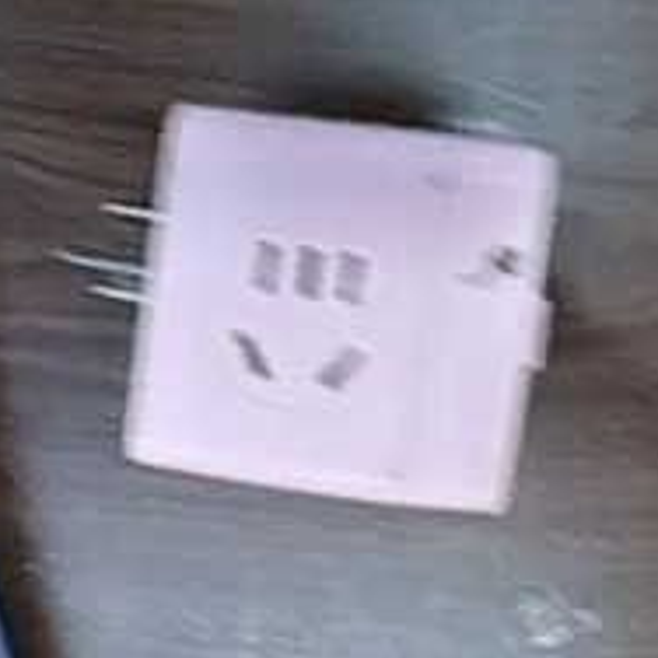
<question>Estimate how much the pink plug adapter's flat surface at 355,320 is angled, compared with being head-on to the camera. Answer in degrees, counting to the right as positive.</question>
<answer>-3</answer>
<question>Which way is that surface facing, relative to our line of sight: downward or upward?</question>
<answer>Down</answer>
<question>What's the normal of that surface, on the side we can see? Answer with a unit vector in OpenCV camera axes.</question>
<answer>(-0.08, 0.18, -0.98)</answer>
